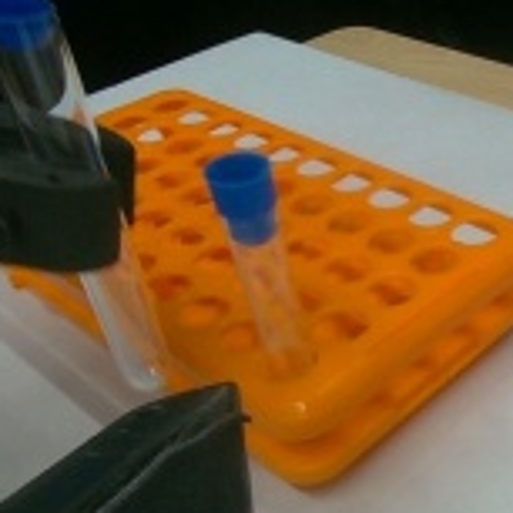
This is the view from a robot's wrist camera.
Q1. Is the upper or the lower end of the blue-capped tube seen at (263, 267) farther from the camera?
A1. the lower end

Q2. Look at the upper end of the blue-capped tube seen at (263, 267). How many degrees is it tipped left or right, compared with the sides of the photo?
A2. left by 15 degrees

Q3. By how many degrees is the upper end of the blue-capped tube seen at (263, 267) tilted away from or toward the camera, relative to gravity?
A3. toward the camera by 6 degrees

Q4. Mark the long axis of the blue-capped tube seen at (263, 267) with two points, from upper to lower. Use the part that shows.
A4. (233, 152) and (293, 375)

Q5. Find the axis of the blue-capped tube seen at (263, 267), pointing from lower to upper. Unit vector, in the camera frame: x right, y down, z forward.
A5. [-0.18, -0.76, -0.62]

